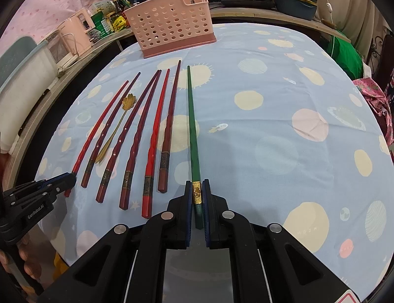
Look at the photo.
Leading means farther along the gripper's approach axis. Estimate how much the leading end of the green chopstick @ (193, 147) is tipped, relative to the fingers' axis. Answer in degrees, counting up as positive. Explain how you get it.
Ends: upper (188, 65); lower (199, 229)
Axis, lower to upper (right, down, forward): [-0.07, -0.83, 0.55]
Fingers: [0.00, -0.28, 0.96]
Result: 41

